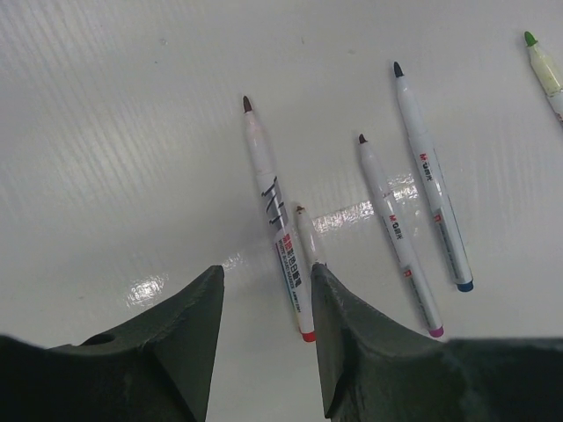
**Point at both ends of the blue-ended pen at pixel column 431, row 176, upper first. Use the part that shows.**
column 394, row 61 and column 467, row 292

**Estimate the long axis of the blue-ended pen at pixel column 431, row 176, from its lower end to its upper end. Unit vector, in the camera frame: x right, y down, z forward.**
[-0.41, -0.87, -0.27]

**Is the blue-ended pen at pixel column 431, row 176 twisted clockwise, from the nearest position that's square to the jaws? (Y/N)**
N

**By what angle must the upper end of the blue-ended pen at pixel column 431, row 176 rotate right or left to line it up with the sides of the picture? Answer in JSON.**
{"turn": "right", "degrees": 17}

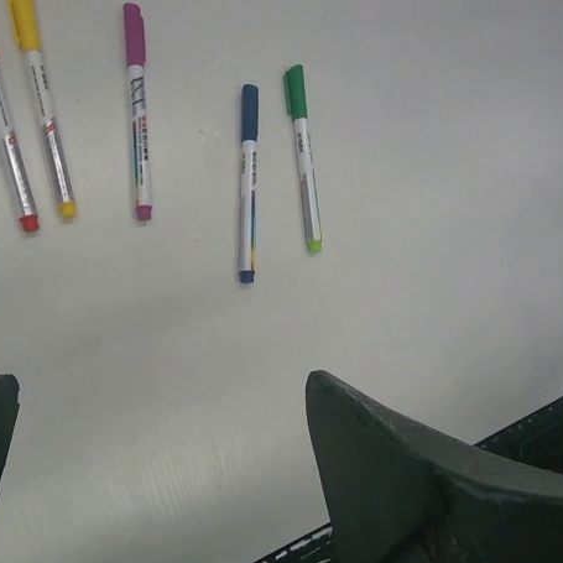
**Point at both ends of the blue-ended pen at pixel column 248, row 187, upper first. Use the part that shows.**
column 250, row 84 and column 246, row 282

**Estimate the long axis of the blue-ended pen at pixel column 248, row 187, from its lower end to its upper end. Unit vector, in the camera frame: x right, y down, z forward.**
[0.01, -0.99, 0.15]

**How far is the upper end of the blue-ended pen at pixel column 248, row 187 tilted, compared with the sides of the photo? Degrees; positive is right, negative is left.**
1

